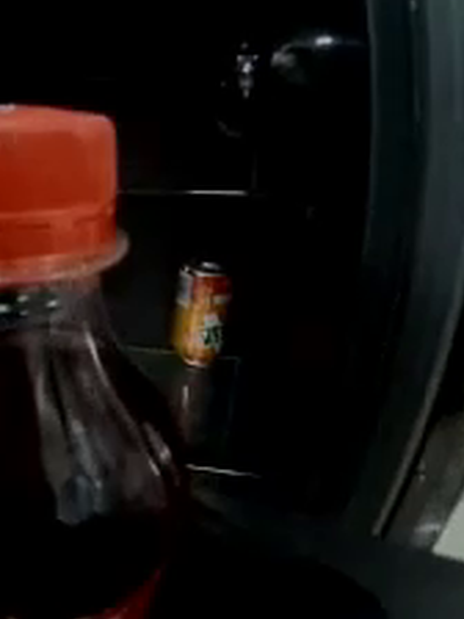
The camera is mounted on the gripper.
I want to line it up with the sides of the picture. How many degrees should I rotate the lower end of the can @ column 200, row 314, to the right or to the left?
turn it right by 7 degrees
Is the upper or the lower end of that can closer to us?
upper
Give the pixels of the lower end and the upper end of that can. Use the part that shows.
column 192, row 365 and column 206, row 263
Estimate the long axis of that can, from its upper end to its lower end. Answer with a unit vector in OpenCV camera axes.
x=-0.14, y=0.94, z=0.31
